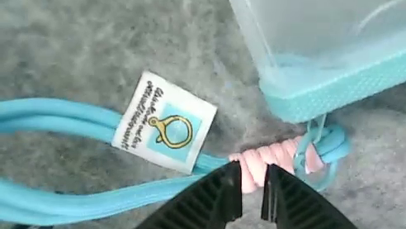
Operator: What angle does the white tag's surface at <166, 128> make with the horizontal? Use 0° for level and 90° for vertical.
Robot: 13 deg
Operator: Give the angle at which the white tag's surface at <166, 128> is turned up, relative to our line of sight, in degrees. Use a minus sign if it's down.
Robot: -15
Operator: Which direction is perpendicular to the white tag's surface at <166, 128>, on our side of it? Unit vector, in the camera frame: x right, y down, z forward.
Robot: [-0.05, 0.22, -0.97]
